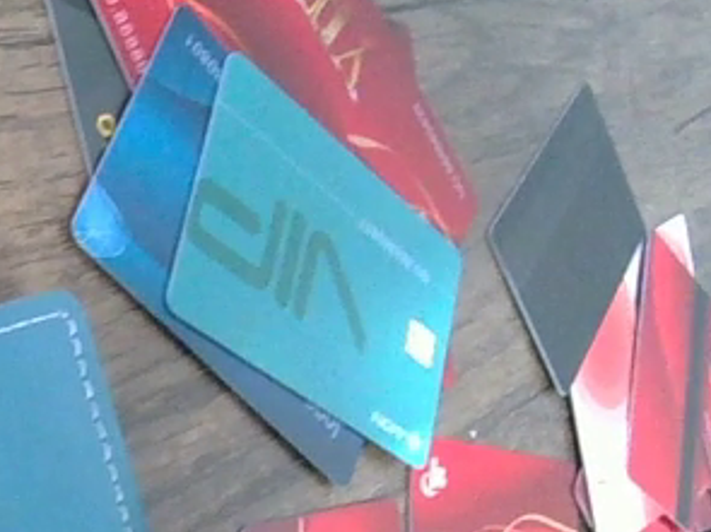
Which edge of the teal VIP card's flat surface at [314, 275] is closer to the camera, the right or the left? Left
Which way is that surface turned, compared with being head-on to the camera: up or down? Up
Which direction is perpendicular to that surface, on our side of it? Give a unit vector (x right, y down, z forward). x=0.83, y=-0.16, z=-0.54
